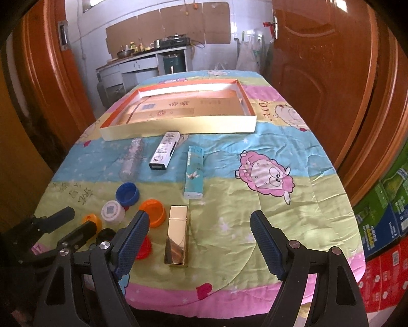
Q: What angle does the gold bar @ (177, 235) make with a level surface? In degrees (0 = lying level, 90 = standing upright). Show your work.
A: Ends: upper (180, 205); lower (175, 265)
Axis, lower to upper (right, down, forward): [0.00, -0.68, 0.73]
Up: [-0.06, -0.70, -0.71]
Result: 2 deg
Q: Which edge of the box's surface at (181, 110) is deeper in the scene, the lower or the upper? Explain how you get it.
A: Normal (right, down, forward): [-0.04, -0.72, -0.69]
Result: Upper
